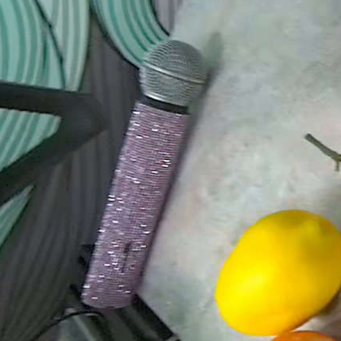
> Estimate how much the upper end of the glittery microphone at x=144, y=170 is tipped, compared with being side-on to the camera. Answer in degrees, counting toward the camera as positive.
16
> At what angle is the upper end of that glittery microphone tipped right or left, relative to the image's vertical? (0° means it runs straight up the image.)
15 degrees right
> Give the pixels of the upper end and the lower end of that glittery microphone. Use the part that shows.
x=179, y=41 and x=106, y=308
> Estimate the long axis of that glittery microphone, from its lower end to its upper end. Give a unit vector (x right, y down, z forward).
x=0.23, y=-0.94, z=-0.26
